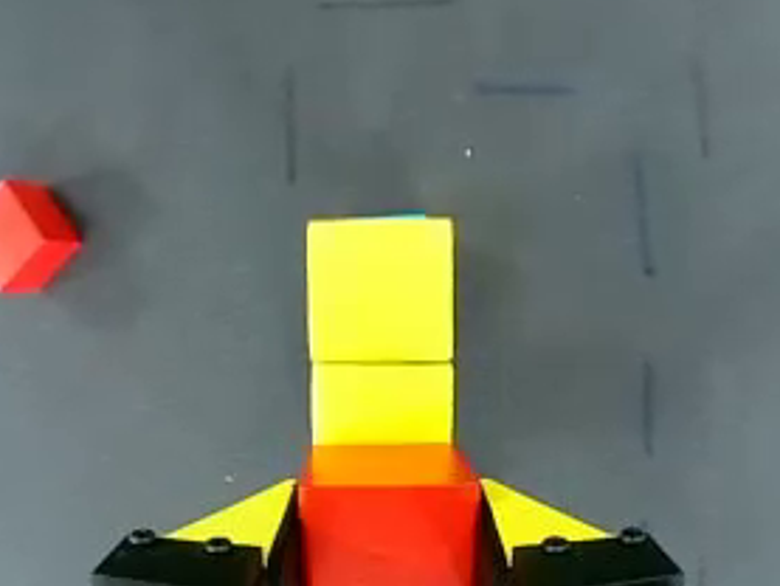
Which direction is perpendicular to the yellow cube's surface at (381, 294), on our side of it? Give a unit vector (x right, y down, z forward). x=-0.02, y=0.06, z=-1.00
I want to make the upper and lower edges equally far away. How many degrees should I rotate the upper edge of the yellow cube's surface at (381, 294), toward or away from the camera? turn it 4° away from the camera
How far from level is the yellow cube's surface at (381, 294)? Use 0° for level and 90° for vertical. 2°
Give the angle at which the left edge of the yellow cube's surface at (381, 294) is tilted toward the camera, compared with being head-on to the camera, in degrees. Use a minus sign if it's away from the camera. -2
